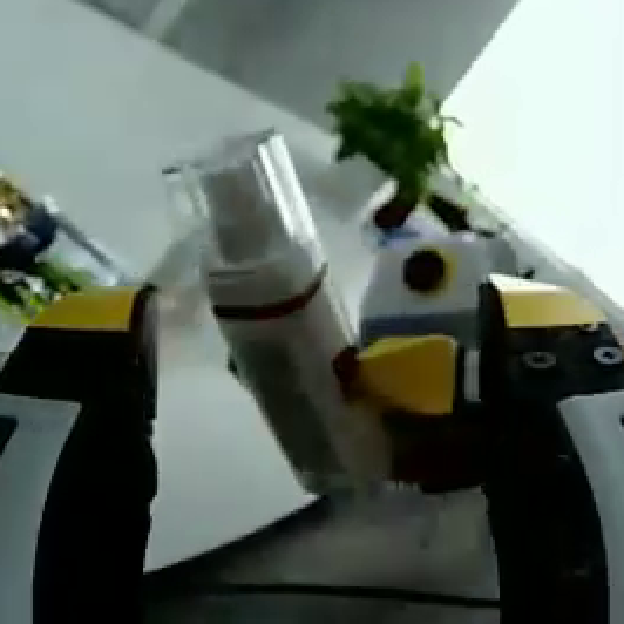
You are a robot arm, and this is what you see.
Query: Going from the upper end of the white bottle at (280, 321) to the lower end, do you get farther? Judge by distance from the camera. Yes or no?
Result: yes
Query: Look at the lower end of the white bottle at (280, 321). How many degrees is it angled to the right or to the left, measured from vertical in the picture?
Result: 17 degrees right
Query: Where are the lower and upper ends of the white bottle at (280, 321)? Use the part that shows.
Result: (337, 496) and (230, 140)
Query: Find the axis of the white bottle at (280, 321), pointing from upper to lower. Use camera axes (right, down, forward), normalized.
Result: x=0.23, y=0.87, z=0.45
